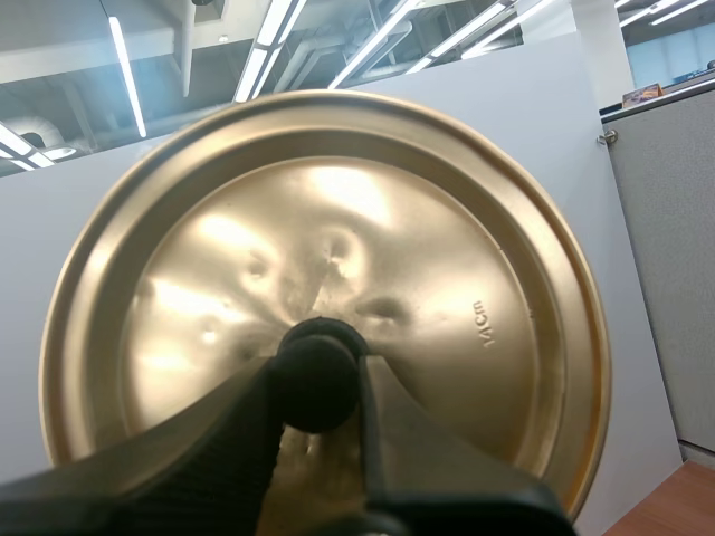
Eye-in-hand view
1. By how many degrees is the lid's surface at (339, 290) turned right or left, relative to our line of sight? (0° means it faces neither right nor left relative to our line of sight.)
4° left
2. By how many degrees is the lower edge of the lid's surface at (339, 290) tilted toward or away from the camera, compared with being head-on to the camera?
4° toward
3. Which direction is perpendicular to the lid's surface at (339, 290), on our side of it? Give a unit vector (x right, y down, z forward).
[-0.03, -0.12, -0.99]
